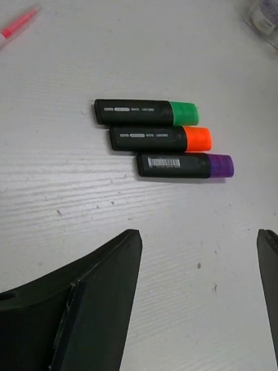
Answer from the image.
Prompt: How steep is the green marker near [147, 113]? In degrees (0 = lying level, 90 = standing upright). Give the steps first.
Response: Ends: right [198, 114]; left [94, 112]
Axis, left to right (right, down, forward): (0.92, -0.12, 0.38)
Up: (0.39, -0.33, -0.86)
Result: 4°.

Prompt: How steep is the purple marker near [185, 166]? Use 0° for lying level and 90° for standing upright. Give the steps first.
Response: Ends: right [233, 166]; left [137, 165]
Axis, left to right (right, down, forward): (0.93, -0.03, 0.36)
Up: (0.39, -0.33, -0.86)
Result: 4°.

